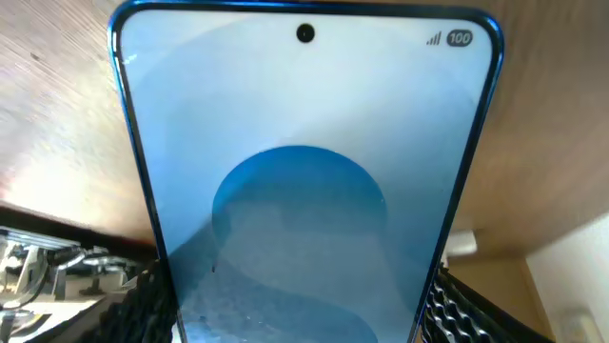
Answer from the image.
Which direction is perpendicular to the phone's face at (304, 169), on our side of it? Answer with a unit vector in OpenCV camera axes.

(-0.03, 0.42, -0.91)

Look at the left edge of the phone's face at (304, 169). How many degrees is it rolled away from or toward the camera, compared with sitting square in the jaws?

away by 1 degree

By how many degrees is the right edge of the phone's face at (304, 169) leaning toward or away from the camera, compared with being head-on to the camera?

toward by 2 degrees

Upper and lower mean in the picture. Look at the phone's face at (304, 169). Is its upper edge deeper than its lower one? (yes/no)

no

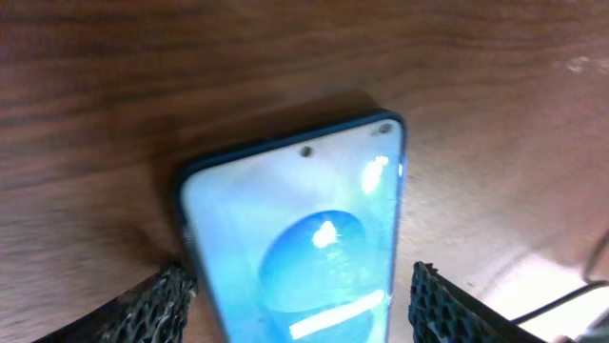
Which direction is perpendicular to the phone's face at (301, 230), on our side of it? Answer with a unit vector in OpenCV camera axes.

(0.46, 0.40, -0.80)

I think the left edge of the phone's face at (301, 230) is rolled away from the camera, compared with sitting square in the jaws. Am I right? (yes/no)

no

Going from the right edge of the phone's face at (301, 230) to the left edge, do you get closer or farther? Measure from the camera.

closer

